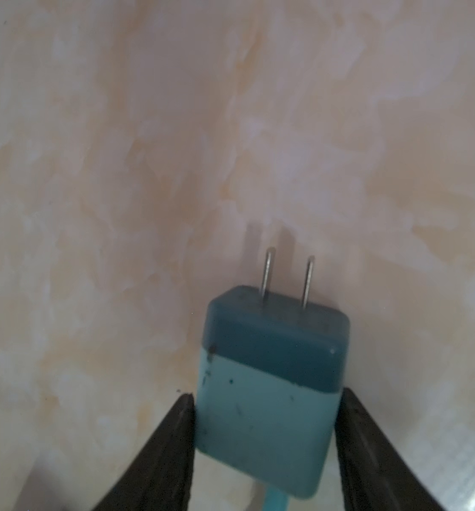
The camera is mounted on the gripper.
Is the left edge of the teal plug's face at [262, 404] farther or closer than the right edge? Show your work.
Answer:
Normal (right, down, forward): (-0.31, 0.13, -0.94)
Result: Farther.
